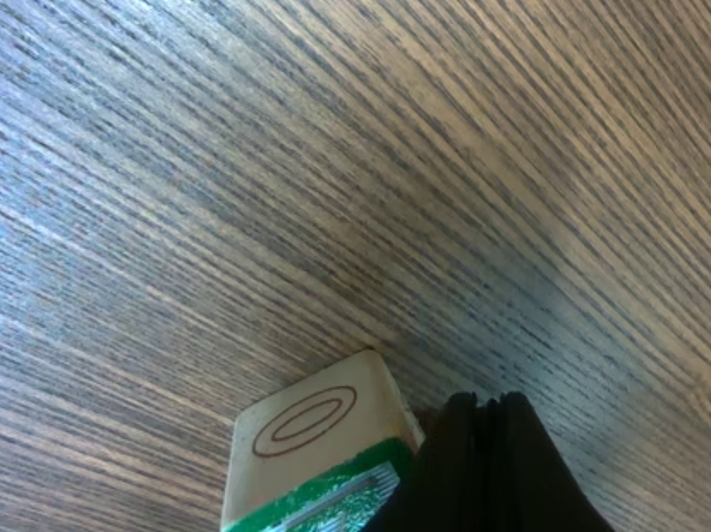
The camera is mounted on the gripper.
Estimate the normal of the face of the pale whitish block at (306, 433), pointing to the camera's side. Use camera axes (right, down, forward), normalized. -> x=-0.42, y=-0.83, z=-0.36
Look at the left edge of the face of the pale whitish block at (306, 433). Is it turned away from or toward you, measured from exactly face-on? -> away from me
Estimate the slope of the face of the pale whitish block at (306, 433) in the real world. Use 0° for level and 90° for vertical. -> 89 degrees
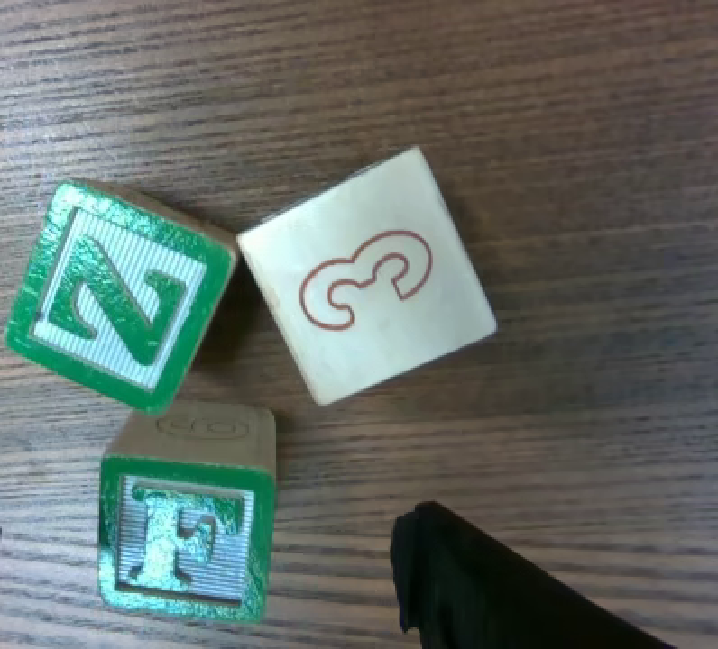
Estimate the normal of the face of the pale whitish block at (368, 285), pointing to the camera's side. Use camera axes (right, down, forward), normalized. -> x=0.11, y=0.22, z=-0.97
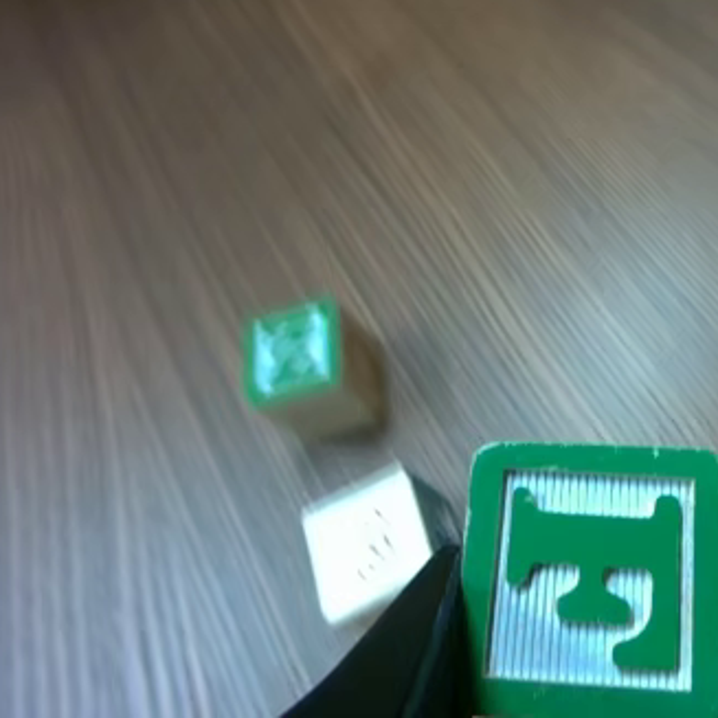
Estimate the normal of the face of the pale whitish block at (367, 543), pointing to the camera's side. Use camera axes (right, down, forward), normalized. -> x=-0.39, y=-0.39, z=-0.84
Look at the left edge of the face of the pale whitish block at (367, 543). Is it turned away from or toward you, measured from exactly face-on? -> away from me
